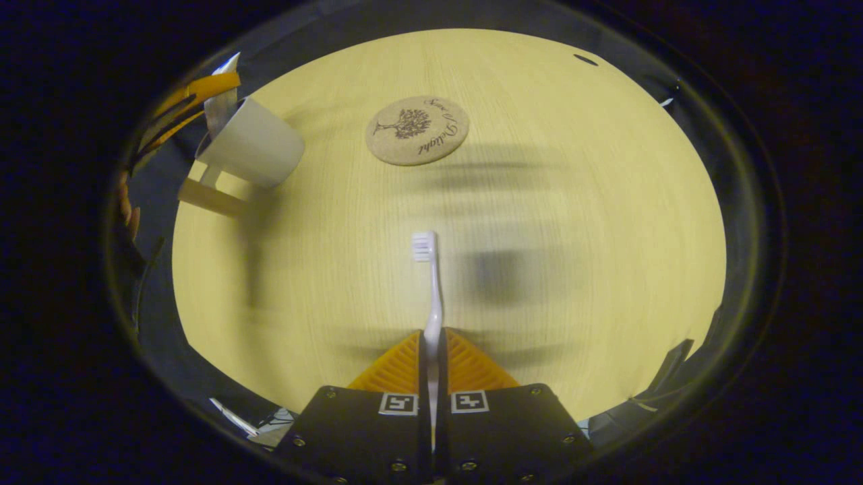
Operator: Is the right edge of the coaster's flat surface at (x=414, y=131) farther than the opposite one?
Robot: no
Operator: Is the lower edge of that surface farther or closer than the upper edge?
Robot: closer
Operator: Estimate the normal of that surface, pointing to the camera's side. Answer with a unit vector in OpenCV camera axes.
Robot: x=-0.14, y=-0.12, z=-0.98
